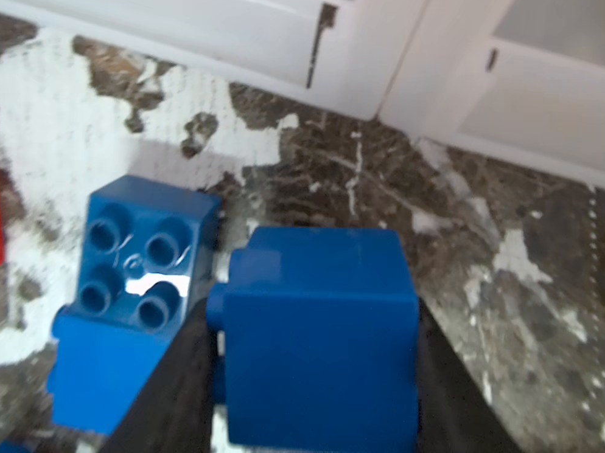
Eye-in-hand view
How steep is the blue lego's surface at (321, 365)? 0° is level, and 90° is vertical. 3°
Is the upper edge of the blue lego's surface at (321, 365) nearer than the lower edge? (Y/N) Y
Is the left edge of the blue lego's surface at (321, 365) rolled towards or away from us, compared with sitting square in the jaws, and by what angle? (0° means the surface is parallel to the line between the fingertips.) 5° away
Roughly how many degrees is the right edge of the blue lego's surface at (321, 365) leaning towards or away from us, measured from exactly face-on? 3° towards
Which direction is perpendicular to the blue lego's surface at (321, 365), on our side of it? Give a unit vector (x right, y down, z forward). x=-0.09, y=0.34, z=-0.94
